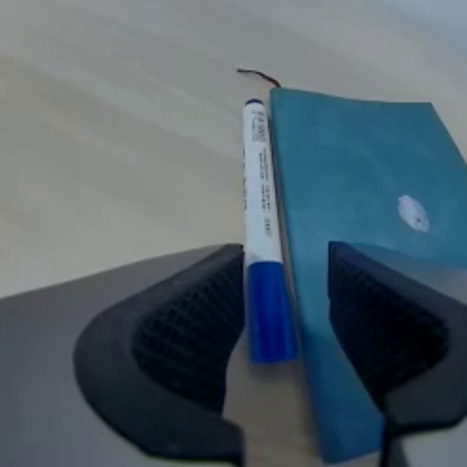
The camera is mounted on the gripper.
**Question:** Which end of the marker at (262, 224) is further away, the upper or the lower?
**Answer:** Upper.

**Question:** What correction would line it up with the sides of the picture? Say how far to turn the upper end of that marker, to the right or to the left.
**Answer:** Turn it 4 degrees right.

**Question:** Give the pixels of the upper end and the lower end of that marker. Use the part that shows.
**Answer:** (254, 99) and (275, 362)

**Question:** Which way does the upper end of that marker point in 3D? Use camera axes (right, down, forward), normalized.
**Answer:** (-0.02, -0.92, 0.38)

